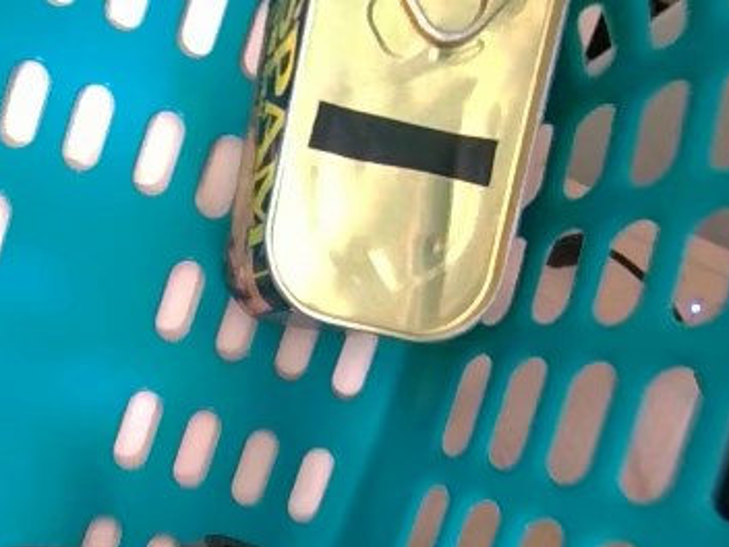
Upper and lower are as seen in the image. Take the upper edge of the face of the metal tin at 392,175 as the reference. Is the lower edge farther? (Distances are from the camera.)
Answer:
No.
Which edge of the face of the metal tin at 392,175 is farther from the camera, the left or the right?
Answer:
The right edge.
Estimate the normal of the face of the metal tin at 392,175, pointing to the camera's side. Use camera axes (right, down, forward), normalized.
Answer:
[0.40, -0.09, -0.91]
